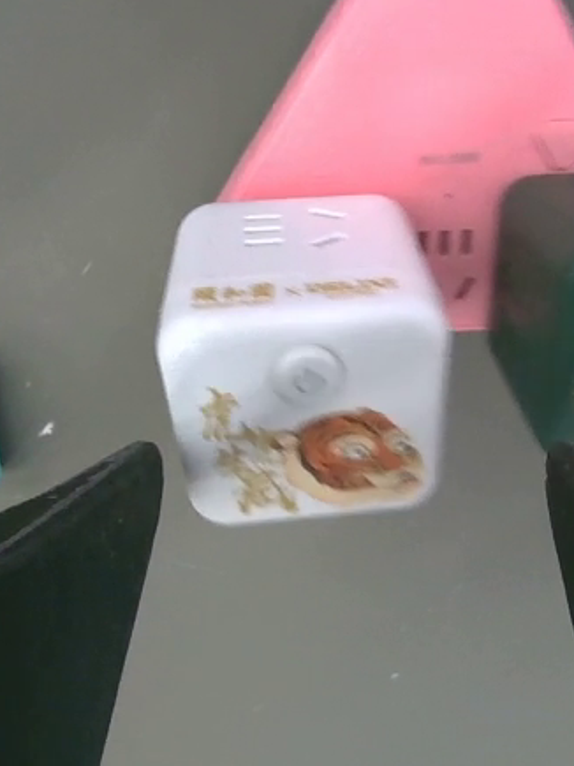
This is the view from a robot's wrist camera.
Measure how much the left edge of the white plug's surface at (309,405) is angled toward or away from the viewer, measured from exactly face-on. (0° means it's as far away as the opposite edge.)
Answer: toward the viewer by 4°
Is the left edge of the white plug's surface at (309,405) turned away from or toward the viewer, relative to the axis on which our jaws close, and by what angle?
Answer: toward the viewer by 7°
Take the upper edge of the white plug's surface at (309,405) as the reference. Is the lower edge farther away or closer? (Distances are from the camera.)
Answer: farther away
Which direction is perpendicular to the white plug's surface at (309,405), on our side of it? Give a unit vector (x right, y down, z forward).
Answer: (0.03, 0.45, -0.89)
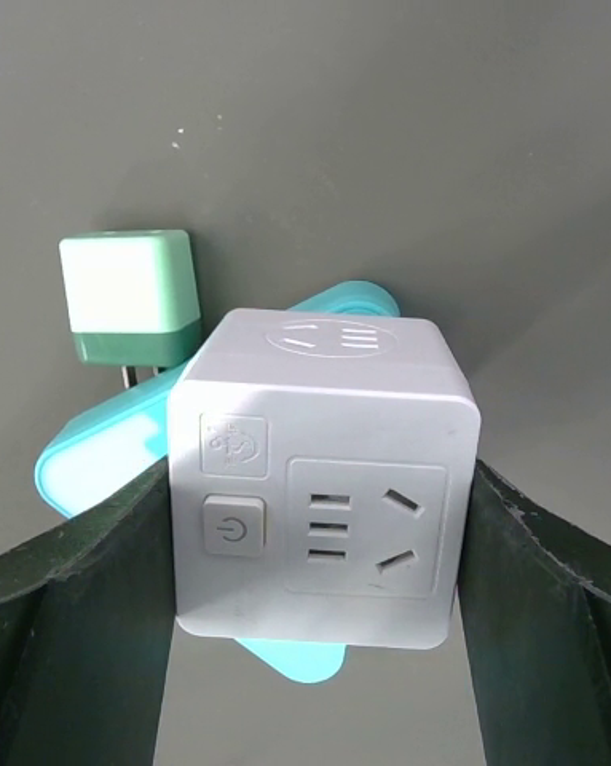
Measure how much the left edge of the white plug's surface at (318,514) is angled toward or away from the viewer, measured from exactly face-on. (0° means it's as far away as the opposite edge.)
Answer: away from the viewer by 3°
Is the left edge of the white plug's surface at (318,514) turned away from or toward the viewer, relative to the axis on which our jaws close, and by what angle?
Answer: away from the viewer by 1°
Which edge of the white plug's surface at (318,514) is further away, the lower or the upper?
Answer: the lower edge
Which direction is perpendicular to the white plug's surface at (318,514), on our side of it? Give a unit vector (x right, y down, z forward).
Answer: (-0.06, 0.27, -0.96)
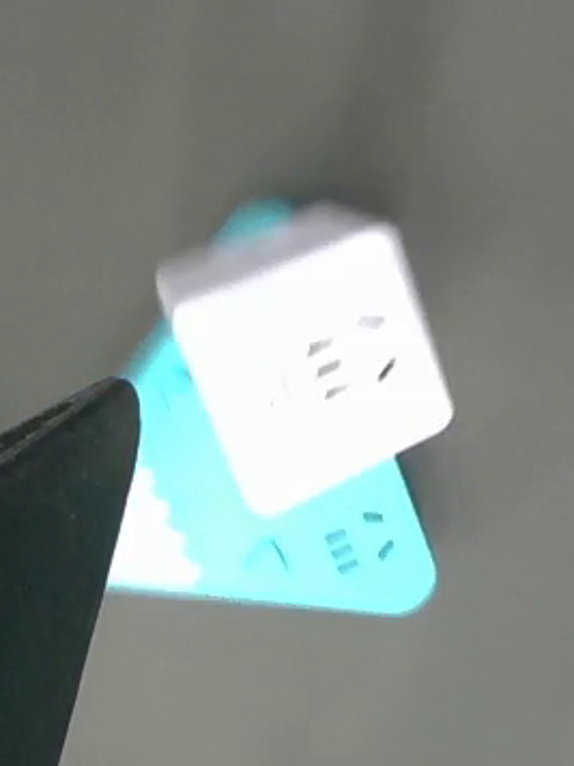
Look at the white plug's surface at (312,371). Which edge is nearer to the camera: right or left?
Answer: the left edge
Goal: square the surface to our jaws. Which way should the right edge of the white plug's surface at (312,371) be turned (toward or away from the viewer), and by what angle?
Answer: turn it toward the viewer by 17°
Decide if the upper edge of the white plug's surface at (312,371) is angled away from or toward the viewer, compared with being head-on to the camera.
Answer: toward the viewer
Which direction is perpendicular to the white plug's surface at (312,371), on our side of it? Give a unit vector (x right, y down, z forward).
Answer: (0.17, 0.32, -0.93)
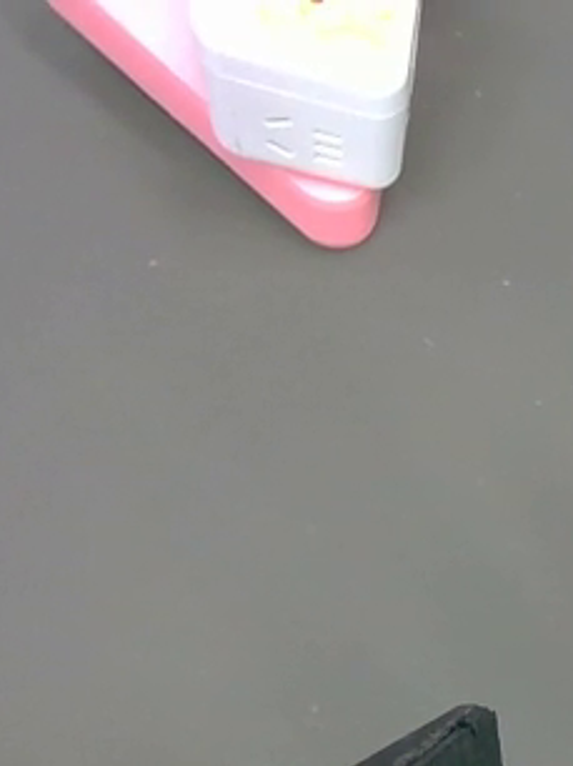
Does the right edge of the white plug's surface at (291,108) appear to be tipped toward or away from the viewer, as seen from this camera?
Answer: toward the viewer
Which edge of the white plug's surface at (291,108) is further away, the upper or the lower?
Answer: the lower edge
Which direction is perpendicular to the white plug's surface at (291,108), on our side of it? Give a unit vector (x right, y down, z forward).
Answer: (-0.21, 0.90, -0.38)
